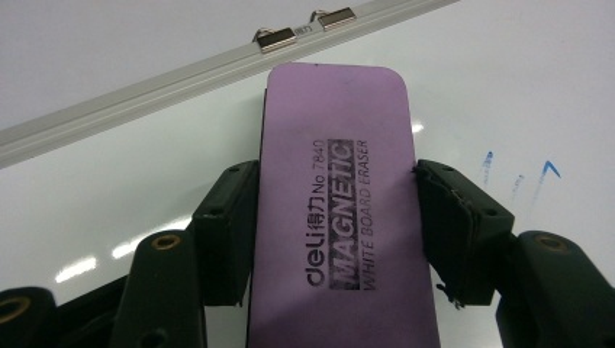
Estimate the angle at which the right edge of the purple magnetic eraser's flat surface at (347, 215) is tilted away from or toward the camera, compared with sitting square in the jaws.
Away by 4°.
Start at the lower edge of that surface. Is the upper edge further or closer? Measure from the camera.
Further.
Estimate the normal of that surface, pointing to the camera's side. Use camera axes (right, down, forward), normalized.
[0.06, -0.39, -0.92]
